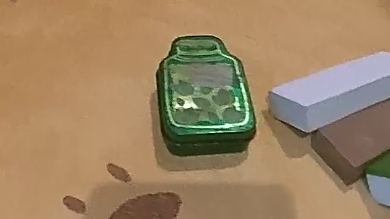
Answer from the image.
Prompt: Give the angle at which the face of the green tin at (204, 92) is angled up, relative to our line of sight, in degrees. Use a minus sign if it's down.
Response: 41

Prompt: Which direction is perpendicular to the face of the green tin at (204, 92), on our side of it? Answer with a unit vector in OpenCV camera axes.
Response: x=0.06, y=-0.63, z=-0.78

